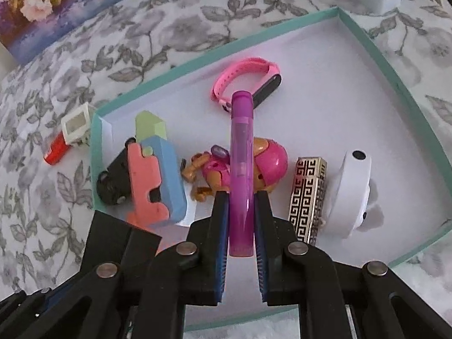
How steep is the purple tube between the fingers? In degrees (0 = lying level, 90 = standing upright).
1 degree
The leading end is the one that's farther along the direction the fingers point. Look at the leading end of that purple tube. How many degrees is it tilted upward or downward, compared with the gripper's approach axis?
Upward by 51 degrees
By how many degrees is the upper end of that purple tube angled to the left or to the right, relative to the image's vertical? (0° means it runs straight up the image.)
To the right by 1 degree
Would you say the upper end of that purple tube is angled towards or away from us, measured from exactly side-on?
Away from us
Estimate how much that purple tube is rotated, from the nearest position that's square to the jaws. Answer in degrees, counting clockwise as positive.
1
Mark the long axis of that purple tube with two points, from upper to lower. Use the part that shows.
column 242, row 90 and column 241, row 256
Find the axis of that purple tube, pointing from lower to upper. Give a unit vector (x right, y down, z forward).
x=0.03, y=-0.97, z=0.26
